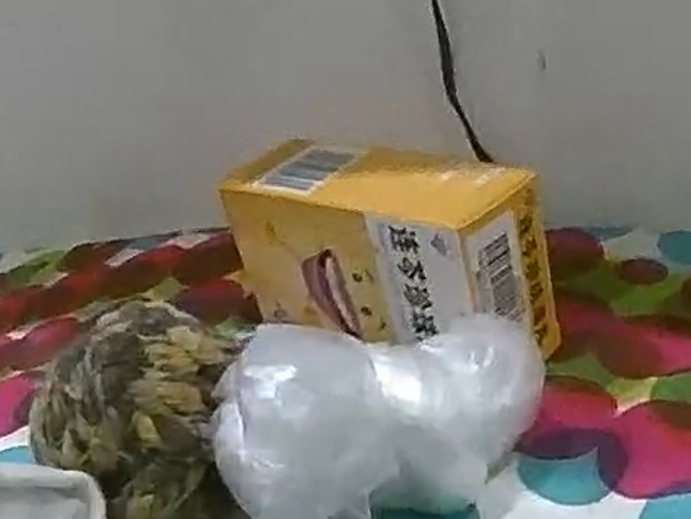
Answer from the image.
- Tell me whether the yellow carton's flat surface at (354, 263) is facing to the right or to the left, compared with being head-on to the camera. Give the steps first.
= Normal (right, down, forward): [-0.67, 0.49, -0.56]
Result: to the left
